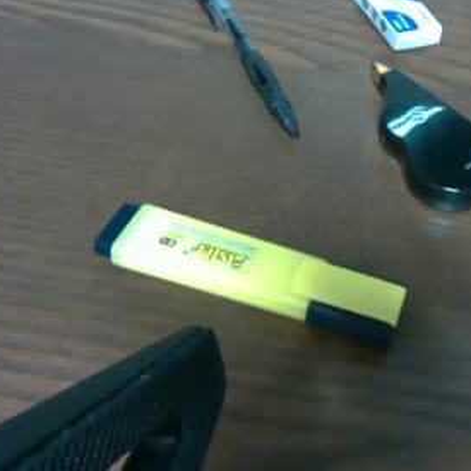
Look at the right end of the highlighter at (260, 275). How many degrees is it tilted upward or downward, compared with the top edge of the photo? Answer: down by 17 degrees
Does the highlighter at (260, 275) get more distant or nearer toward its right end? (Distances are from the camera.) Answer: nearer
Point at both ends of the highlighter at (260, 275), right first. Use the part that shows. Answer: (398, 317) and (103, 225)
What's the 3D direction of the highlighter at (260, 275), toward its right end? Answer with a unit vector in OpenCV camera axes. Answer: (0.89, 0.31, -0.34)
